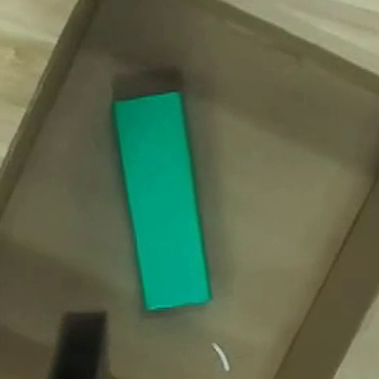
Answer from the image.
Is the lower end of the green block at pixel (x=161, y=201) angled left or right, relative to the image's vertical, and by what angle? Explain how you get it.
Ends: lower (x=176, y=307); upper (x=146, y=95)
Result: Right by 8°.

